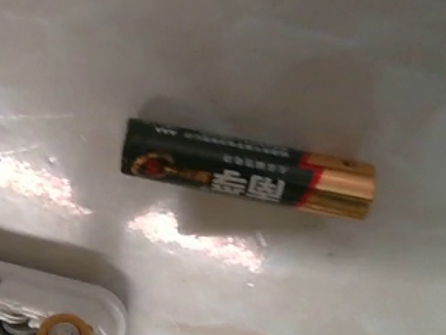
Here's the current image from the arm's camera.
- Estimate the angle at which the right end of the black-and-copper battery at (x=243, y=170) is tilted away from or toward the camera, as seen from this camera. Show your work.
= Ends: right (x=374, y=196); left (x=123, y=146)
Axis, left to right (right, down, forward): [0.98, 0.19, 0.09]
Result: away by 8°
